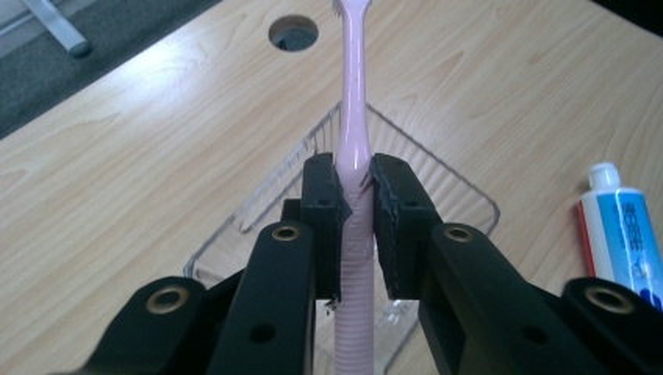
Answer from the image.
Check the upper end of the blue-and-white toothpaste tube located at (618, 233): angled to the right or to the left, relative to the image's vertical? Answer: left
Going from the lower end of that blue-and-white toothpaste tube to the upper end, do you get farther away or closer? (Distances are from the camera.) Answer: farther away
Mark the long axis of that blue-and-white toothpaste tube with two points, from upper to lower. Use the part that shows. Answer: (599, 164) and (640, 309)
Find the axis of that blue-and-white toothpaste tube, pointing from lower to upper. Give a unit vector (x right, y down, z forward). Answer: x=0.06, y=-0.92, z=0.38
